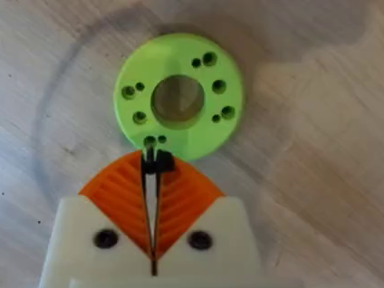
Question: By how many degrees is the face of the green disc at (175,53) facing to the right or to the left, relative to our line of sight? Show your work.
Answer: Normal (right, down, forward): (0.08, 0.29, -0.95)
Result: Right by 2 degrees.

